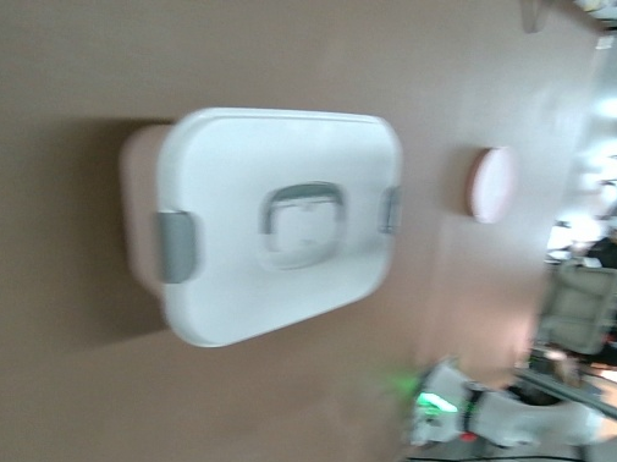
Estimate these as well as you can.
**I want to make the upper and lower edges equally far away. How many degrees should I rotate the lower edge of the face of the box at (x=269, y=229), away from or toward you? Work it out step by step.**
Normal (right, down, forward): [0.66, 0.22, -0.72]
Result: Turn it 16° toward me.

